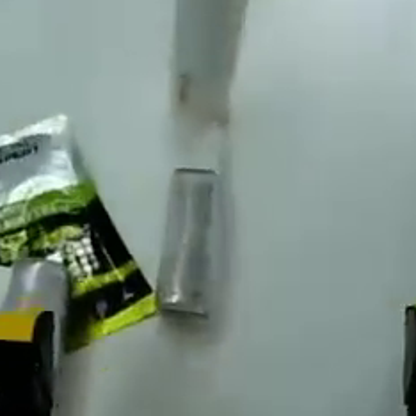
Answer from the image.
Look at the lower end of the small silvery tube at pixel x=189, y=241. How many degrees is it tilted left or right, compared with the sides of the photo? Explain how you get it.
Ends: lower x=185, y=314; upper x=193, y=168
Result: 3° left

